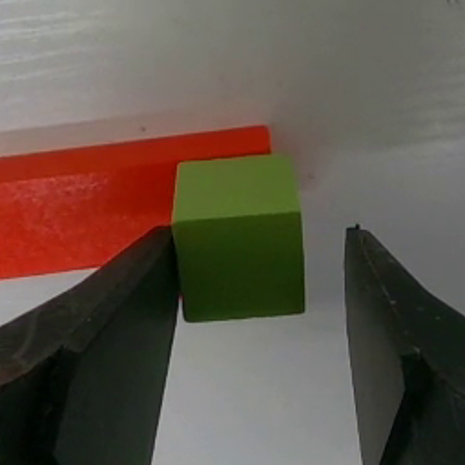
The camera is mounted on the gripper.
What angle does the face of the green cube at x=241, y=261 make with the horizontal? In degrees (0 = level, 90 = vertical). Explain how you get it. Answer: Normal (right, down, forward): x=0.05, y=0.46, z=-0.89
Up: x=0.01, y=0.52, z=-0.85
Result: 5 degrees
